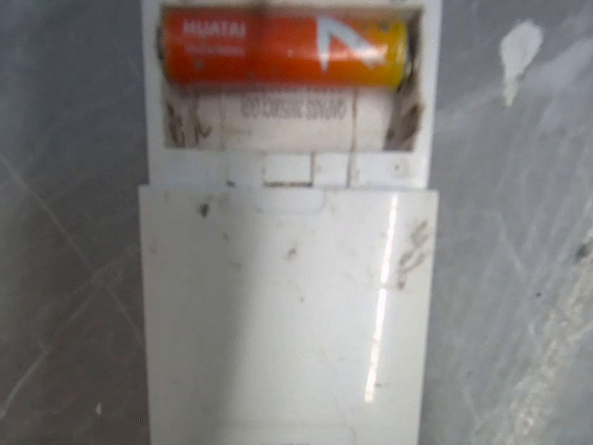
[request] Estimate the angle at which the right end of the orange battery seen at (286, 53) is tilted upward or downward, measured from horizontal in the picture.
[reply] up by 1 deg
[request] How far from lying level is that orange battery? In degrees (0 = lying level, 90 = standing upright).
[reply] 13 deg
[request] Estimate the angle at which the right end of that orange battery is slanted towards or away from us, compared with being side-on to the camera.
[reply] away by 3 deg
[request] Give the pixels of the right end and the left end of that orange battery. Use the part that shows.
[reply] (413, 50) and (159, 55)
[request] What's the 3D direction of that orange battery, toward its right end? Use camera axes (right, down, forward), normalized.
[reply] (1.00, -0.02, 0.07)
